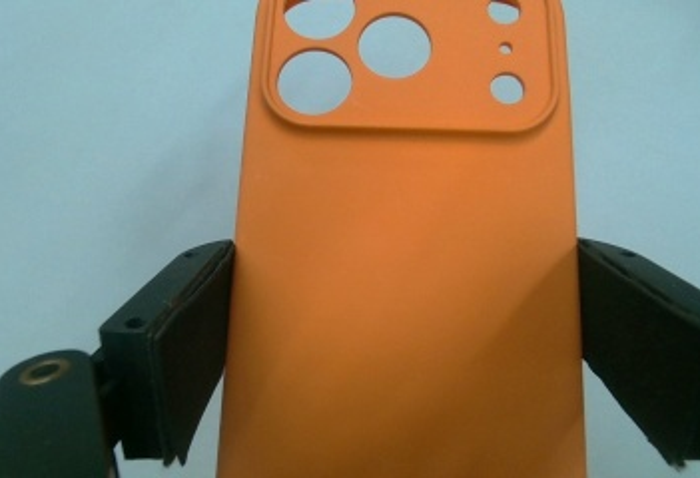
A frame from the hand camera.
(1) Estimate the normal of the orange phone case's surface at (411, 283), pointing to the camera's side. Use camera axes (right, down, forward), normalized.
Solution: x=-0.03, y=-0.16, z=-0.99
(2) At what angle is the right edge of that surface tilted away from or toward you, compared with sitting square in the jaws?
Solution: toward by 1 deg
